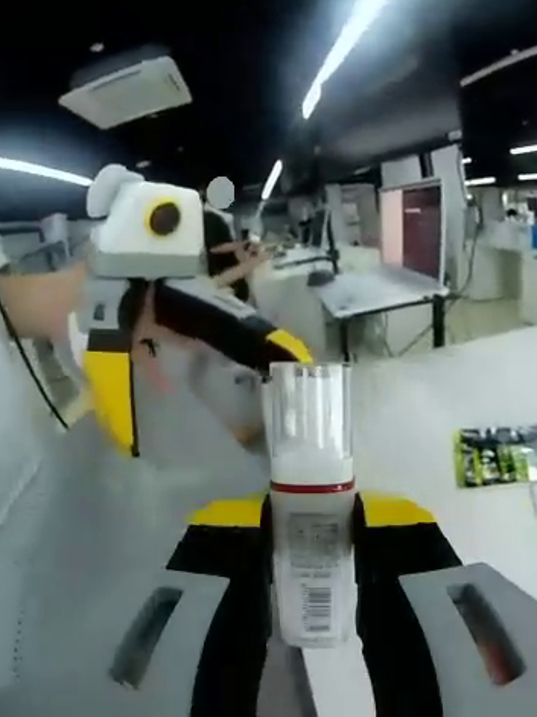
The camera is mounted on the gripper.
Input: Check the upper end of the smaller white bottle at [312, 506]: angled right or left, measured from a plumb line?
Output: right
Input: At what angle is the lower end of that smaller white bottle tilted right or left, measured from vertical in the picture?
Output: 2° right
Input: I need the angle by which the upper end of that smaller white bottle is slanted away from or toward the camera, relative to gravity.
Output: 25° away
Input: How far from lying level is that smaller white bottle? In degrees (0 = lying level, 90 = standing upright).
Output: 64°
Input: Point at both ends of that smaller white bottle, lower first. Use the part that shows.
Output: [318, 646] and [306, 362]
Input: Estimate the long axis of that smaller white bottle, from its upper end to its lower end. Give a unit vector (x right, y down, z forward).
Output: x=0.03, y=1.00, z=-0.07
